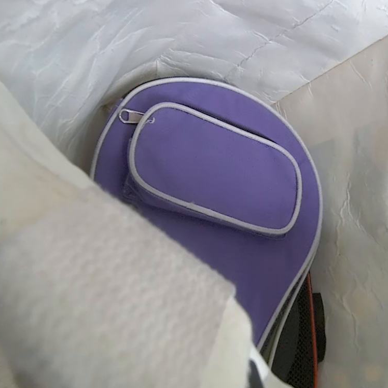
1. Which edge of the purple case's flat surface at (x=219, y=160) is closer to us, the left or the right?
The left edge
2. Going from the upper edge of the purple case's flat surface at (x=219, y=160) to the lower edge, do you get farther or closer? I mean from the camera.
Closer
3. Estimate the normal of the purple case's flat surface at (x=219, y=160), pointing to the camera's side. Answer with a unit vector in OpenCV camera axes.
x=0.40, y=-0.18, z=-0.90
